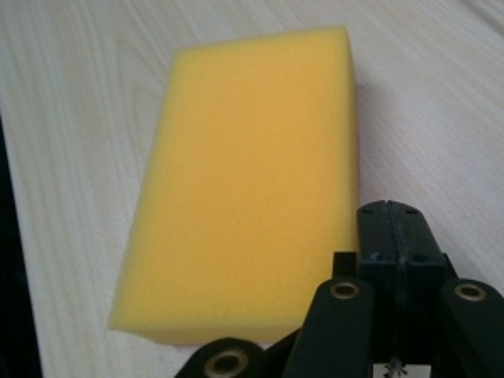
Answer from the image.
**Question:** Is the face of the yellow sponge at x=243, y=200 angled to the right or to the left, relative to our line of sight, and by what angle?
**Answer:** 25° to the left

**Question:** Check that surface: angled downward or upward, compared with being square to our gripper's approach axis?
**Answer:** Upward

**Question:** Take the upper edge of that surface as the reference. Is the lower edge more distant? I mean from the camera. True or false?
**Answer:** False

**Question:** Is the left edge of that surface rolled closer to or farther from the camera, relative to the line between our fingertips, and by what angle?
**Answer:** 9° farther from the camera

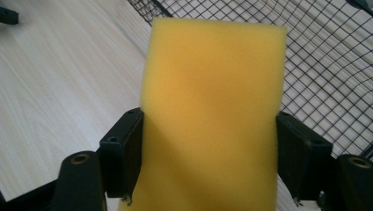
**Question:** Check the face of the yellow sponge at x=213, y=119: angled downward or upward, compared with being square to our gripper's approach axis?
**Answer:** Upward

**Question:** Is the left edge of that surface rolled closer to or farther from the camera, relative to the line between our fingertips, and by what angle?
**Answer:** 5° farther from the camera

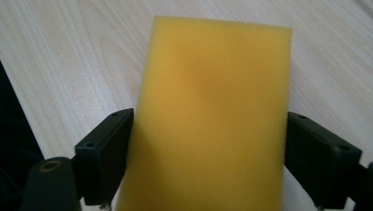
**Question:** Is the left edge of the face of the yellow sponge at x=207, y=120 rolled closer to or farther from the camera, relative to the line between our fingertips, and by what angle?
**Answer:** 4° farther from the camera

